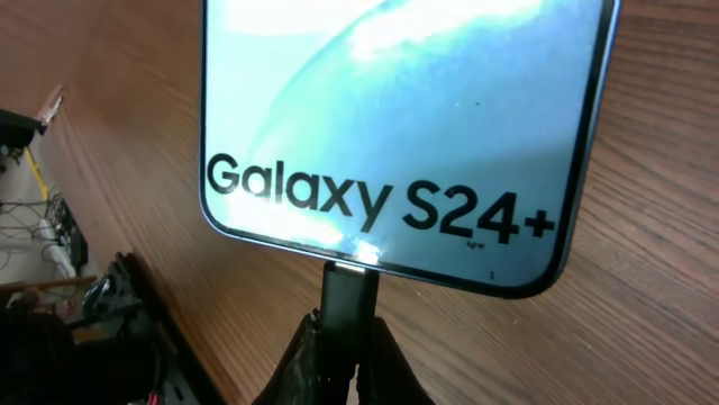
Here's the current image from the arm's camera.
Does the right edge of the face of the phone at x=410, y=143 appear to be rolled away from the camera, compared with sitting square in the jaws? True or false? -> False.
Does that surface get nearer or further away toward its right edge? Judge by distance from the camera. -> Nearer.
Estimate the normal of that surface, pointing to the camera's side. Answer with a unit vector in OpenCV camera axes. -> x=-0.29, y=0.13, z=-0.95
